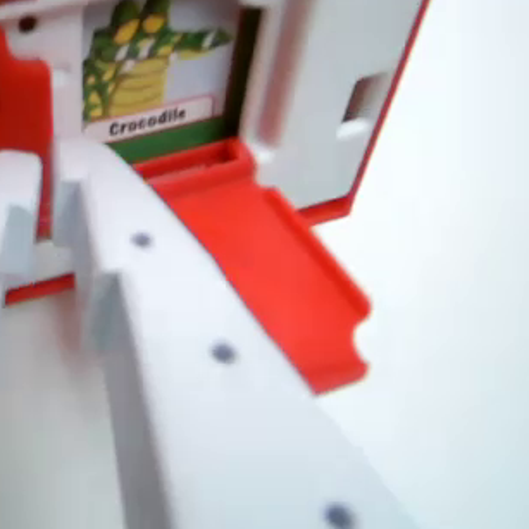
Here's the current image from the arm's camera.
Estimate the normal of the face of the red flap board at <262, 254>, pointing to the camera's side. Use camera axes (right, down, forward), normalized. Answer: [0.16, -0.55, -0.82]
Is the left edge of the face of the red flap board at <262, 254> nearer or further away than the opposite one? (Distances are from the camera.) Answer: nearer
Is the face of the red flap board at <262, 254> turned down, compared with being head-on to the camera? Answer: no
